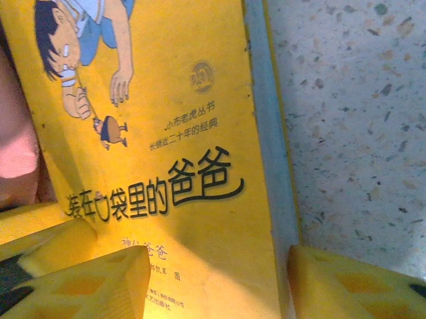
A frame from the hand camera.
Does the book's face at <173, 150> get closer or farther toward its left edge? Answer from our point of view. farther
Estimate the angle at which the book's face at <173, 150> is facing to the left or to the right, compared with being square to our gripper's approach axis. 33° left
